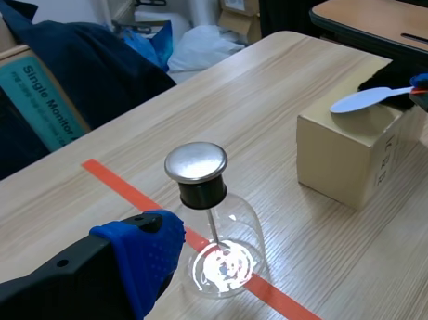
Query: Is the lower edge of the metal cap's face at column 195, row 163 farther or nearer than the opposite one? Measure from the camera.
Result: nearer
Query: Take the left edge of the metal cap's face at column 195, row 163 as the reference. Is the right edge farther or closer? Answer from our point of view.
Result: closer
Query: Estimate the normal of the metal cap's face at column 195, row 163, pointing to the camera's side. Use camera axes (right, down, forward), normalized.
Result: [-0.16, -0.75, -0.64]
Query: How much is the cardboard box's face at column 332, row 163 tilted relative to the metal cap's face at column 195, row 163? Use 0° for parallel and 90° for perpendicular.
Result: 89°
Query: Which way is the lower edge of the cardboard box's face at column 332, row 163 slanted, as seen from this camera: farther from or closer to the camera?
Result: farther
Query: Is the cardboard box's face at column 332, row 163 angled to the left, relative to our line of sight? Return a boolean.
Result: true
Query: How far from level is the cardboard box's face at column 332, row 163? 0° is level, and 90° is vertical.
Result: 88°
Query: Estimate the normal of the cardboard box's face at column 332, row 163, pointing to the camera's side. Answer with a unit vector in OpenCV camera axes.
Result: [-0.70, 0.53, -0.47]
